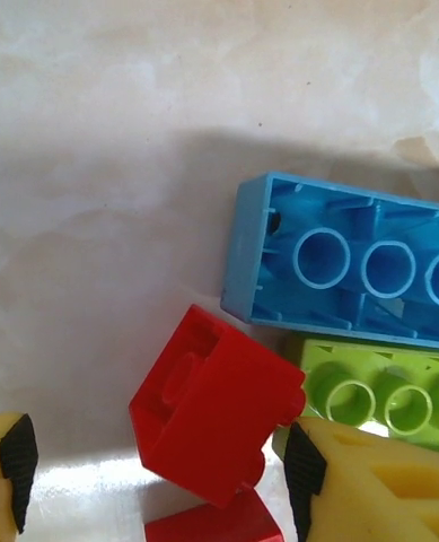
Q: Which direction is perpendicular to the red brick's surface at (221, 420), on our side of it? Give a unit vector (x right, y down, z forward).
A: [0.21, 0.05, -0.98]
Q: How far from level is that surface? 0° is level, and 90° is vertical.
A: 4°.
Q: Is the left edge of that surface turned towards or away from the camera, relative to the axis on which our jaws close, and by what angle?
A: 4° towards.
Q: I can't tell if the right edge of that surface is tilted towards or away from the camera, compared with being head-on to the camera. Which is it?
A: Away.
